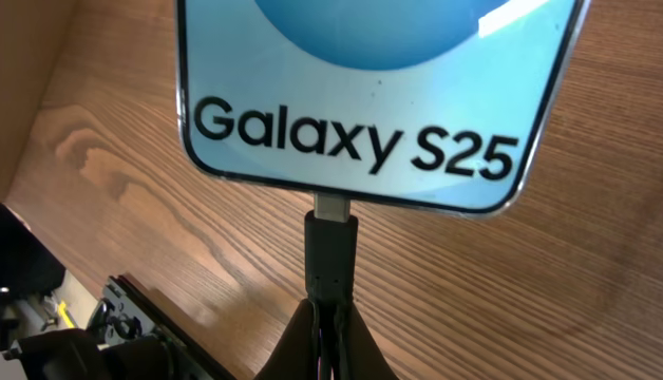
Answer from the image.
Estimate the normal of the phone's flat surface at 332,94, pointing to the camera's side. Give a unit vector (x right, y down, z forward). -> (-0.09, 0.37, -0.92)
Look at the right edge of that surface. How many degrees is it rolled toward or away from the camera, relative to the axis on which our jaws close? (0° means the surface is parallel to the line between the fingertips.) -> Toward by 5°.
